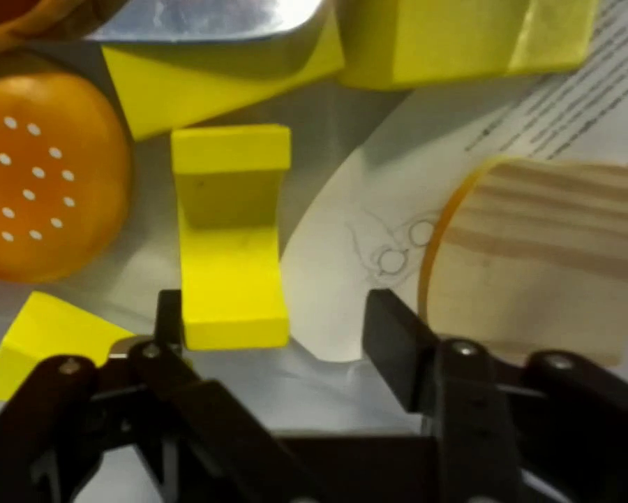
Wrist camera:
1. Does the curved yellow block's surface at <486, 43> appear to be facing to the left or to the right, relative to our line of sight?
To the right.
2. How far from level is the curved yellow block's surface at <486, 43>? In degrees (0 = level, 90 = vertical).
17 deg.
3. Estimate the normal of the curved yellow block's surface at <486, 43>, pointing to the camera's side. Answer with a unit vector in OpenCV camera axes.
[0.38, 0.33, -0.86]
